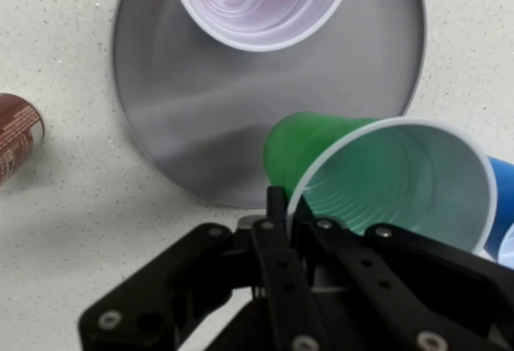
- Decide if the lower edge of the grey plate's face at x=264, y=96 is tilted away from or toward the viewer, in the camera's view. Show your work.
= Normal (right, down, forward): (0.20, 0.41, -0.89)
Result: Away.
